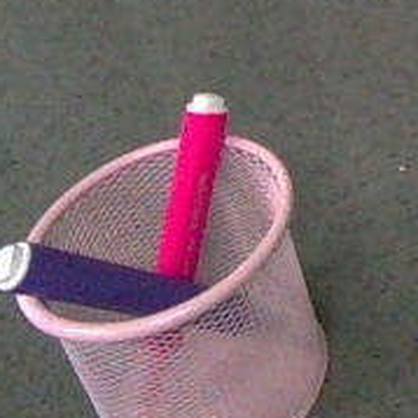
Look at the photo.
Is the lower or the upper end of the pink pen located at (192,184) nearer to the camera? upper
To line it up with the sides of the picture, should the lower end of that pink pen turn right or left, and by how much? turn it right by 11°
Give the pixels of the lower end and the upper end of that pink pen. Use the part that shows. (174,281) and (210,94)
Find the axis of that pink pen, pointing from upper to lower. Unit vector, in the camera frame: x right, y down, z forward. (-0.12, 0.96, 0.26)
